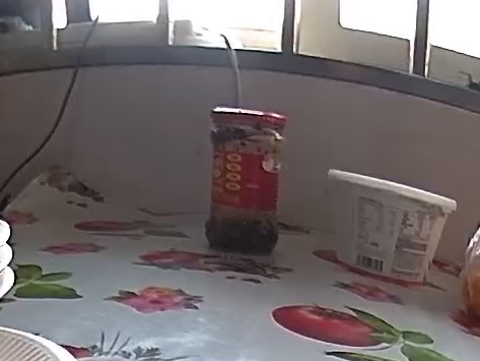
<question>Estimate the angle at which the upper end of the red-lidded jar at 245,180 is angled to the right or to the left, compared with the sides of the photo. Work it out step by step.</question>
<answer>Ends: upper 250,109; lower 239,252
Result: To the right by 4°.</answer>
